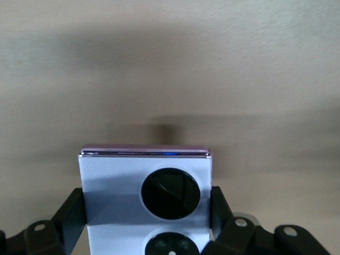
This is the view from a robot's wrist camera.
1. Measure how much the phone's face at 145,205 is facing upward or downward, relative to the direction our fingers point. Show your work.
Normal (right, down, forward): (-0.08, 0.28, -0.96)
Fingers: (-0.04, -0.20, 0.98)
Result: 5° downward
